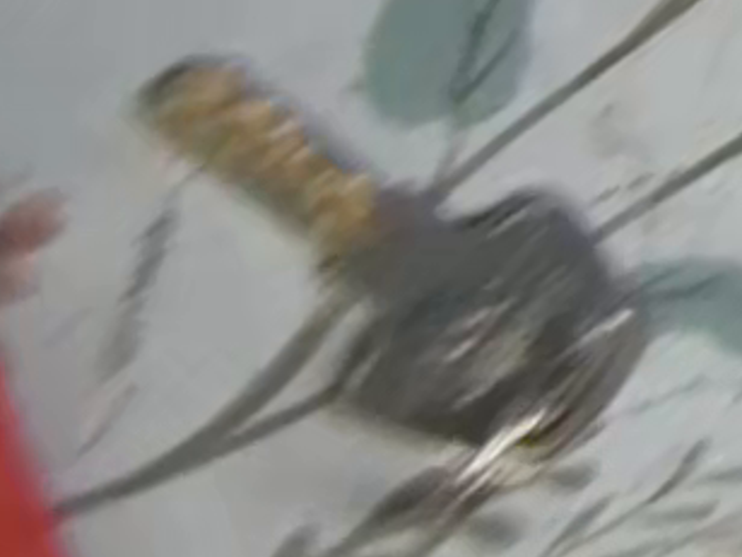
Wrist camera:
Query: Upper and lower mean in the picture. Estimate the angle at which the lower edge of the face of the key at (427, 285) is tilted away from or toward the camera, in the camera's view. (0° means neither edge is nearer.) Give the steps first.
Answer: Normal (right, down, forward): [0.33, -0.04, -0.94]
Result: 3 degrees toward the camera
